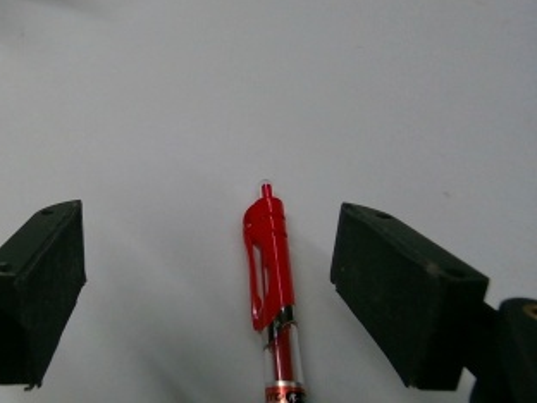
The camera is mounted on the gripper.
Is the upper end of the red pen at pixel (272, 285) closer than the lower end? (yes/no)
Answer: no
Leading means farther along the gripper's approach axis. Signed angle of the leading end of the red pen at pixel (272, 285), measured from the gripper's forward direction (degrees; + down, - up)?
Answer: -38
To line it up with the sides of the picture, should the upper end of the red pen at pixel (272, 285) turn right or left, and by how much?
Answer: turn it 7° right
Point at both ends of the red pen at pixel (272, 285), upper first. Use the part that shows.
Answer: (259, 184) and (287, 402)
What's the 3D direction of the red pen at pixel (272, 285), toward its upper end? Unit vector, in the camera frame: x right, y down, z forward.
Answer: x=-0.12, y=-0.83, z=0.55
